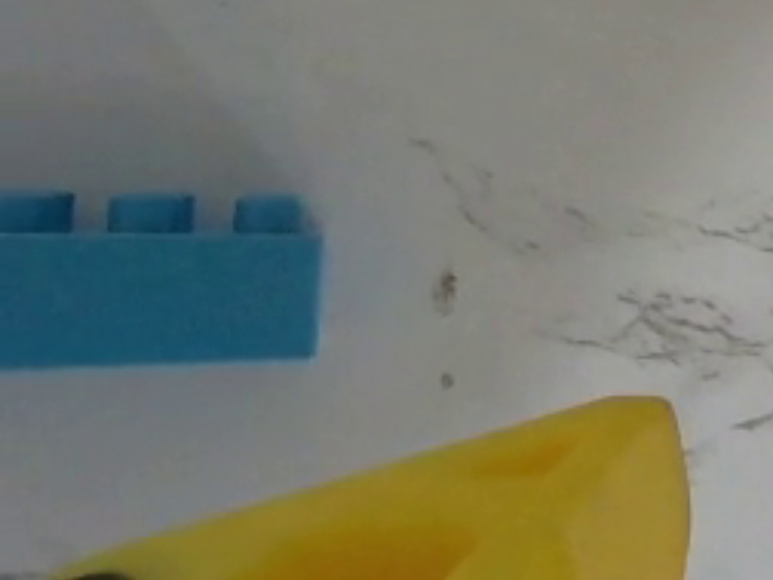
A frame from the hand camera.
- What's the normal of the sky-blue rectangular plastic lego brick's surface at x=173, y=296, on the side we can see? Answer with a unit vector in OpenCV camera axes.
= (0.04, 0.11, -0.99)
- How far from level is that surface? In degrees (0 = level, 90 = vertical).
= 0 degrees.
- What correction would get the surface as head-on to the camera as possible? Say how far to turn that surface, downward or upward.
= Turn it up by 6 degrees.
